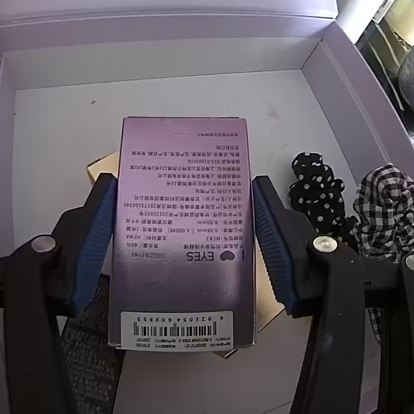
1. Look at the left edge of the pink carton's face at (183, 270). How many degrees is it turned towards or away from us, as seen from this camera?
towards by 3°
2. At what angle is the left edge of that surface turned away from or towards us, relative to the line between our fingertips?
towards by 1°
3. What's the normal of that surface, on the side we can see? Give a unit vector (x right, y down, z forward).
[0.11, -0.22, -0.97]
